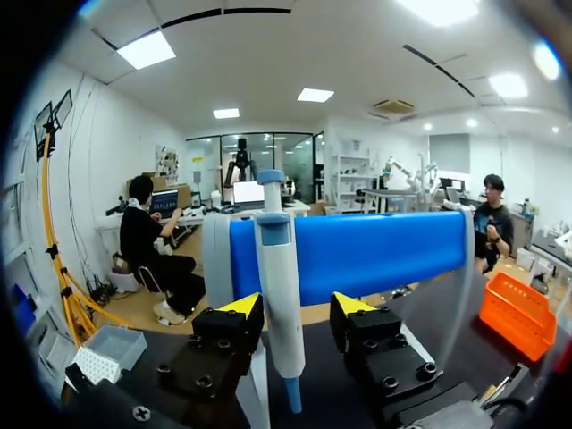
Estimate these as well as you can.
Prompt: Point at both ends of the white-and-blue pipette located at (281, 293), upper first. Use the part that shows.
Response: (270, 170) and (298, 413)

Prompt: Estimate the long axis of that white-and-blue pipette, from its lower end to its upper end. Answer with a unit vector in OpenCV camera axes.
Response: (-0.08, -0.99, 0.06)

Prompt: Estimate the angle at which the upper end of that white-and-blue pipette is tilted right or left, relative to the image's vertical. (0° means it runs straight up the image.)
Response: Left by 7 degrees.

